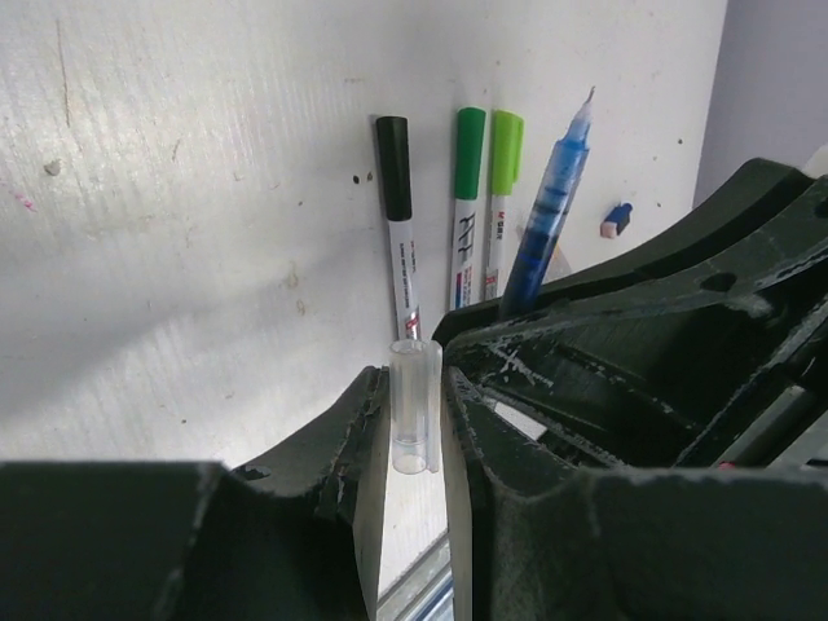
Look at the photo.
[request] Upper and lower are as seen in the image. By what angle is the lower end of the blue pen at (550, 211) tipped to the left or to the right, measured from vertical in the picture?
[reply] 20° left
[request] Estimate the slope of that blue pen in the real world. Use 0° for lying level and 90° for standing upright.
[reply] 13°
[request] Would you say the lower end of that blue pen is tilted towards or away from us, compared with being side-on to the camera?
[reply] Away
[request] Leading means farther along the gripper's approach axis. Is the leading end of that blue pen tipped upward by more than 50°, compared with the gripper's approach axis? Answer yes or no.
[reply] Yes
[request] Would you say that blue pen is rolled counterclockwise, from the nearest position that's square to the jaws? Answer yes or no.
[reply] No
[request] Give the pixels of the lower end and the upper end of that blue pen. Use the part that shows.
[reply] (509, 320) and (595, 89)
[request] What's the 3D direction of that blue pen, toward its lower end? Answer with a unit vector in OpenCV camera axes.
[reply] [-0.25, 0.89, 0.39]
